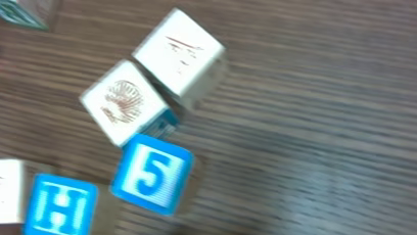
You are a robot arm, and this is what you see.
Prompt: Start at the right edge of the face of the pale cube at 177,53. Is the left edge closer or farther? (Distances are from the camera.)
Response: Farther

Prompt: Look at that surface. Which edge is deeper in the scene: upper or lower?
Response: The upper edge

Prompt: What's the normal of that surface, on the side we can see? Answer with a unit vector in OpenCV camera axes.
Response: (-0.12, -0.28, -0.95)

